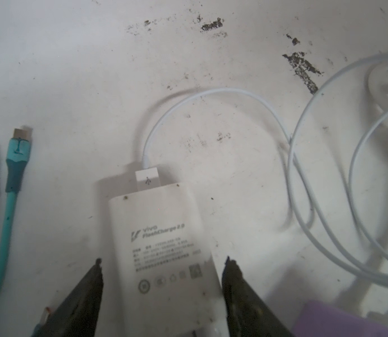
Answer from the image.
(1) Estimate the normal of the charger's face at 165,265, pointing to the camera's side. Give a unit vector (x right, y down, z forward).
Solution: (0.22, -0.33, -0.92)
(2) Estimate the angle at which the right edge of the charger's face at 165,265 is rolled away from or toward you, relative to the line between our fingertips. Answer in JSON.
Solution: {"direction": "away", "degrees": 3}
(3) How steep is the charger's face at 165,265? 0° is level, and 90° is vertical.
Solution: 2°
